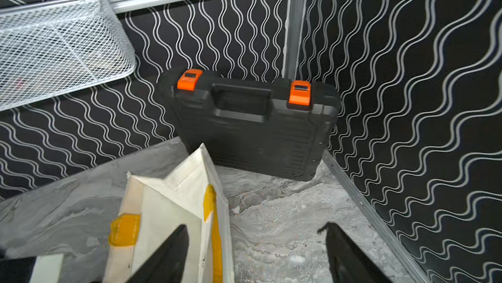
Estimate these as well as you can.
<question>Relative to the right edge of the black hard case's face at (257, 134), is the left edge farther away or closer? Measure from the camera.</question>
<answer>farther away</answer>
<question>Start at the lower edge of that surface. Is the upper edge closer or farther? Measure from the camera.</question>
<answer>closer</answer>
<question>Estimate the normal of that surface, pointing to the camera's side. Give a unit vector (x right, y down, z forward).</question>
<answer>x=-0.22, y=0.77, z=-0.60</answer>
